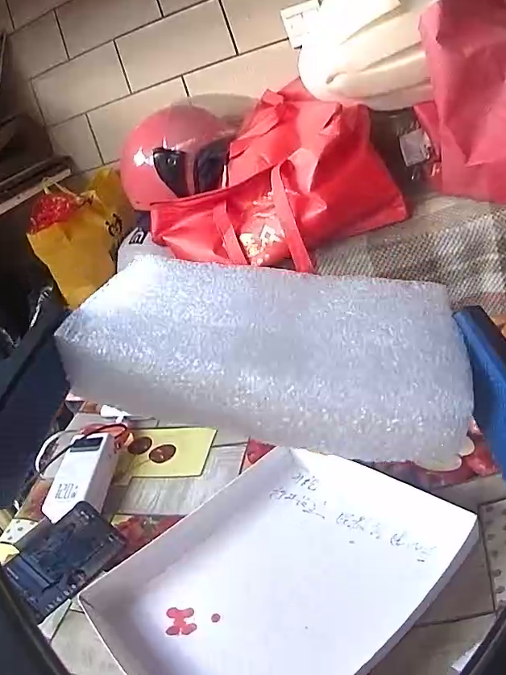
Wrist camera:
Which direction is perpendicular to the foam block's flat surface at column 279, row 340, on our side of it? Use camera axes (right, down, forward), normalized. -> [0.01, -0.77, -0.64]
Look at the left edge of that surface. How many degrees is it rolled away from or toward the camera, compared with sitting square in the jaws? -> toward by 1 degree
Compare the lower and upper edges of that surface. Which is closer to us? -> lower
